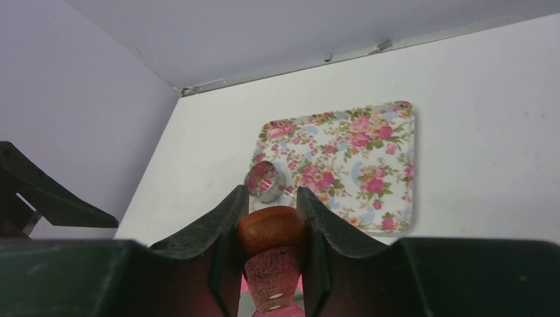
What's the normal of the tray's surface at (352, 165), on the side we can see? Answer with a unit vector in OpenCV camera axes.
(-0.51, -0.47, -0.72)
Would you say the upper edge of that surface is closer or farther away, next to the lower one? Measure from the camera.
Farther away
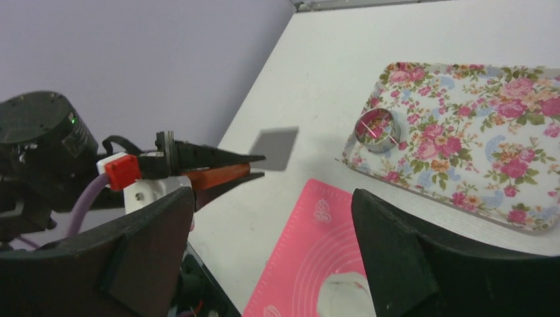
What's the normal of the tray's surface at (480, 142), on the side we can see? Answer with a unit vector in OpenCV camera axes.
(-0.62, -0.38, -0.68)
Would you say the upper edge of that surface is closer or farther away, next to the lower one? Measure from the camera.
Farther away
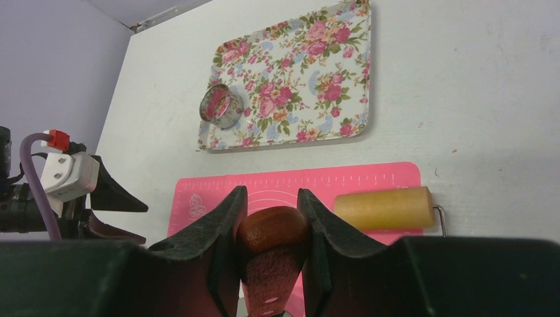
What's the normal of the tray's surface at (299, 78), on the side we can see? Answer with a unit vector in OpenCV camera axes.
(-0.52, -0.28, -0.81)
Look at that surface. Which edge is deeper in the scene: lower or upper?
Upper
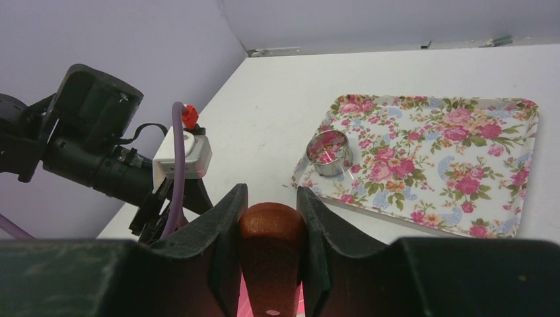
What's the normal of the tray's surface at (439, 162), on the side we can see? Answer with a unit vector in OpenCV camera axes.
(-0.43, -0.59, -0.68)
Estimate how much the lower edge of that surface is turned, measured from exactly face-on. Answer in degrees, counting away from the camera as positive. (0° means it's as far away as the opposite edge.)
-36
